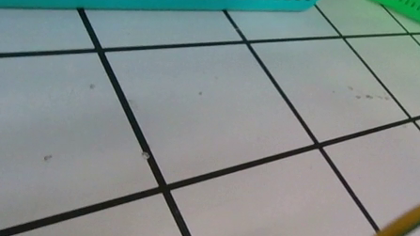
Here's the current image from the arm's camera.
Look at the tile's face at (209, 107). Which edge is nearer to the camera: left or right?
the left edge
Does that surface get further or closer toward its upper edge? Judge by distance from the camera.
further
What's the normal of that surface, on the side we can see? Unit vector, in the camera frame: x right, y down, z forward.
(0.20, -0.67, -0.72)
